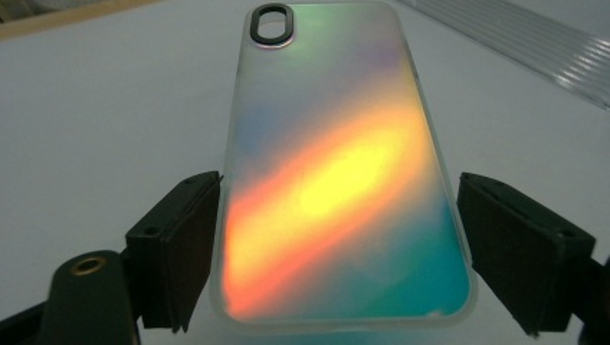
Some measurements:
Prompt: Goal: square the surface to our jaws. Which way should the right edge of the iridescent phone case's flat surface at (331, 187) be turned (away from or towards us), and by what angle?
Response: Turn it 1° away from us

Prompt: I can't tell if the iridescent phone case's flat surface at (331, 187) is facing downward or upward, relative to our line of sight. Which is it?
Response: Upward

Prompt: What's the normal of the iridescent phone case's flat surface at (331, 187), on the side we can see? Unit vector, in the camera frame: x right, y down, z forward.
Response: x=-0.03, y=-0.42, z=-0.91

